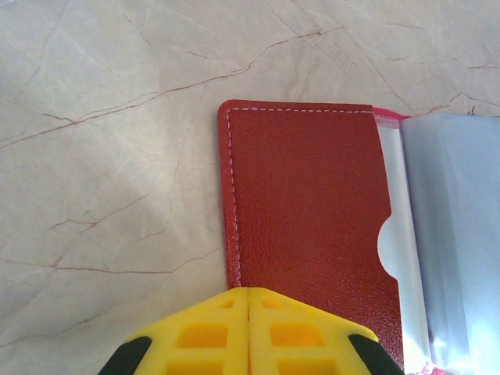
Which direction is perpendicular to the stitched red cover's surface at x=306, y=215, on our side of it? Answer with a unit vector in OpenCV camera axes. (0.27, -0.16, -0.95)
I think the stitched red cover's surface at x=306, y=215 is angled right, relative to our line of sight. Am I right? yes
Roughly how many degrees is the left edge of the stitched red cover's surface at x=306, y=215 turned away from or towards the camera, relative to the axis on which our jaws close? towards by 15 deg
